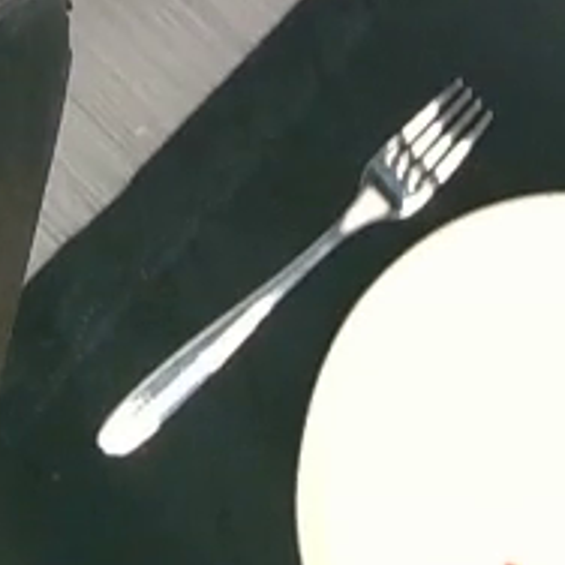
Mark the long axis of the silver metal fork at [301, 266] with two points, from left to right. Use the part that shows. [100, 449] and [482, 101]
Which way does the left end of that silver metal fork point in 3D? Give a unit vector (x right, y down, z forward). [-0.75, 0.65, -0.06]
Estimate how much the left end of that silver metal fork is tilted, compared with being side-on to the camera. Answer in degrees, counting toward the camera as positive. 5
